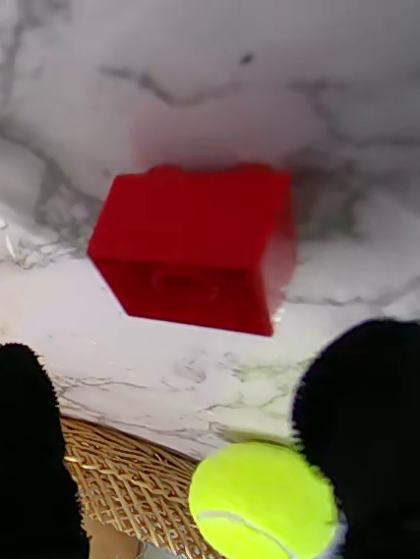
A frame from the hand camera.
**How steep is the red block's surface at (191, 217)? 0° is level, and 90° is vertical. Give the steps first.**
Normal (right, down, forward): x=-0.10, y=-0.49, z=-0.87
Up: x=-0.24, y=0.87, z=-0.43
Result: 88 deg

